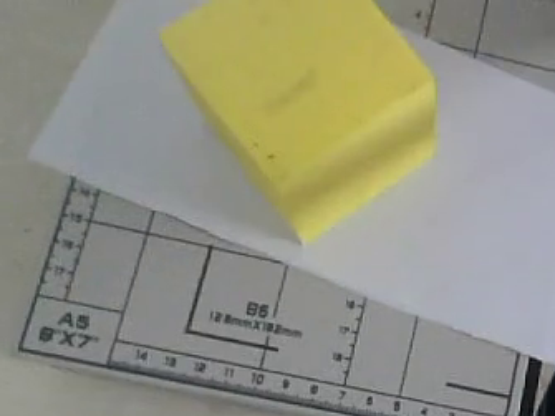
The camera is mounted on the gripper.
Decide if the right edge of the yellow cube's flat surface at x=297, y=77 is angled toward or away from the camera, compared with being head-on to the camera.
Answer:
Toward
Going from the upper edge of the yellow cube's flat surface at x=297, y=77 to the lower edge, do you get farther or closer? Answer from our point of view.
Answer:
Closer
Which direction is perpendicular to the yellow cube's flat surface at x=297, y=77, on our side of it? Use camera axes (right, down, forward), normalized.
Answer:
(-0.16, -0.34, -0.93)
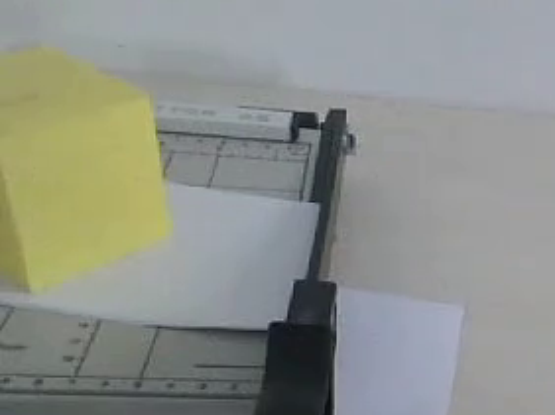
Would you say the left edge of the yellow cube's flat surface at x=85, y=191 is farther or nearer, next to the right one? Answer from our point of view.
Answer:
Nearer
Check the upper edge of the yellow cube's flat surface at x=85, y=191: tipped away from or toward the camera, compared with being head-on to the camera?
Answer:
Toward
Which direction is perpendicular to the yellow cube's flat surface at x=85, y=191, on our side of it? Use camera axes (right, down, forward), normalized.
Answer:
(0.68, 0.33, -0.66)
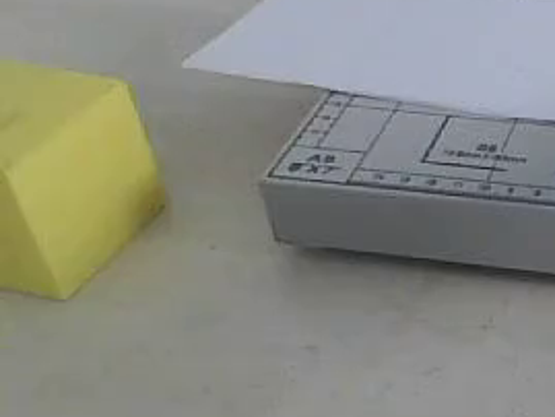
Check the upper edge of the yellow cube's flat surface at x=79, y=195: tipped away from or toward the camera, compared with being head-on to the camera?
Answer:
Toward
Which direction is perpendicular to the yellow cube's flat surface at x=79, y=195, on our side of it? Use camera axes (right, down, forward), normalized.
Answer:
(0.84, 0.18, -0.51)
